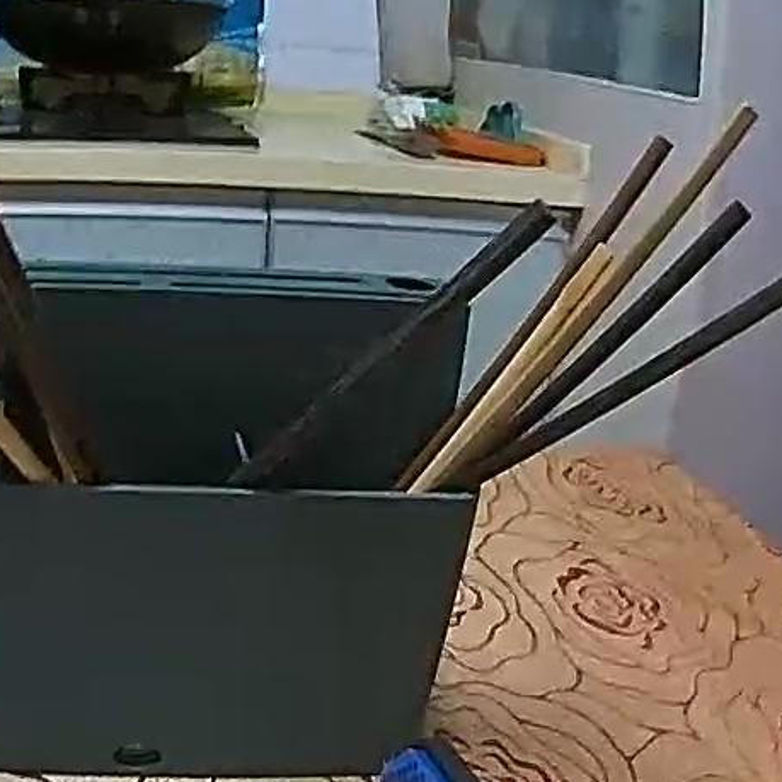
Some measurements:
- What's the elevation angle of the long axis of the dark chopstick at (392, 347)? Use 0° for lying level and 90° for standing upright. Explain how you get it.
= Ends: right (549, 206); left (229, 485)
Axis, left to right (right, down, forward): x=0.72, y=-0.59, z=-0.36
Up: x=0.15, y=-0.93, z=-0.34
Result: 51 degrees
